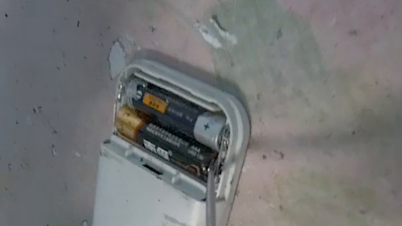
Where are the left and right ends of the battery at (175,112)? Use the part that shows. (125,86) and (223,137)
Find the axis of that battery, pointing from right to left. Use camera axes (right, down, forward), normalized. (-0.75, -0.33, 0.58)
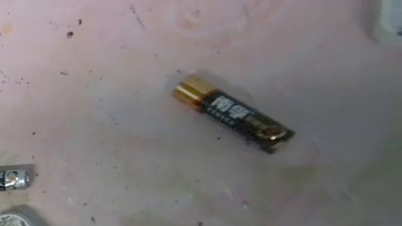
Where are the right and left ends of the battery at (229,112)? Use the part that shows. (284,144) and (179,83)
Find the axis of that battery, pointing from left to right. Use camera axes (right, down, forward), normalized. (0.75, 0.60, -0.26)
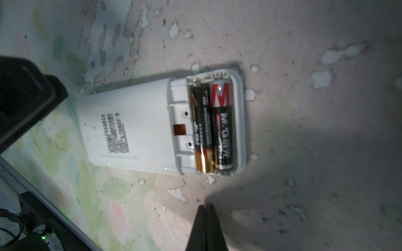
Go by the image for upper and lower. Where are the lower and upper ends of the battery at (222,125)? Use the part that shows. (225,170) and (219,79)
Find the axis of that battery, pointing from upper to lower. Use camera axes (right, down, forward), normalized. (0.10, 0.98, 0.15)
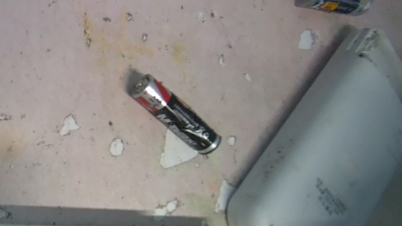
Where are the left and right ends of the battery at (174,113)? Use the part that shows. (138,80) and (214,149)
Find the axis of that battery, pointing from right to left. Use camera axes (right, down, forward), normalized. (-0.57, -0.60, -0.55)
